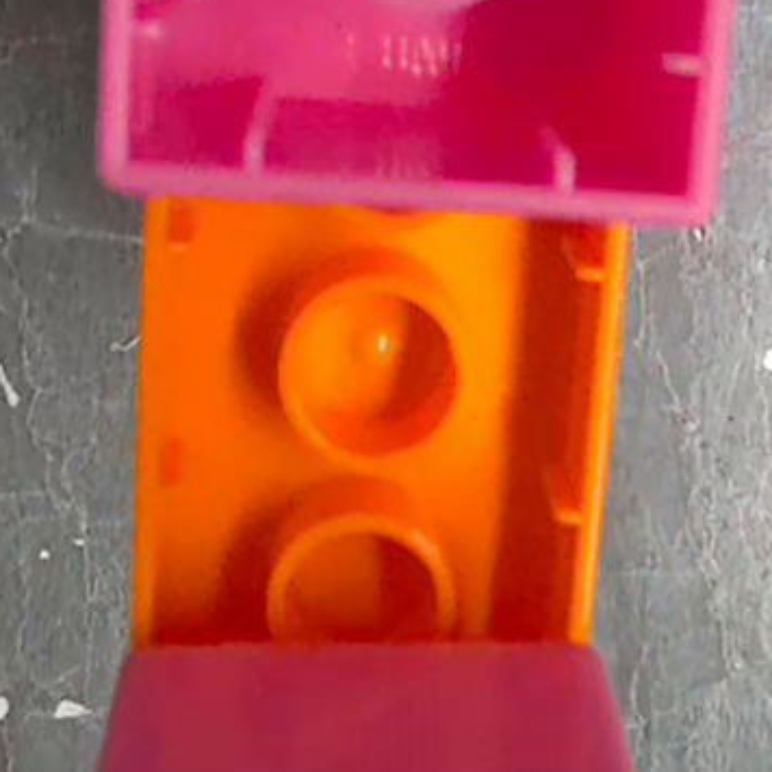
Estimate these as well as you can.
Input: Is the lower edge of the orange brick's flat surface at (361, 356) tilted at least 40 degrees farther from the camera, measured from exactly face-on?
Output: no
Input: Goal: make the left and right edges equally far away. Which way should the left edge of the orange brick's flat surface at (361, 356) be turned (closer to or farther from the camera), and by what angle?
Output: turn it 2 degrees closer to the camera
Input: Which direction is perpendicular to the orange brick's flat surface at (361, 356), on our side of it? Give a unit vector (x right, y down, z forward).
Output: [-0.01, 0.32, -0.95]
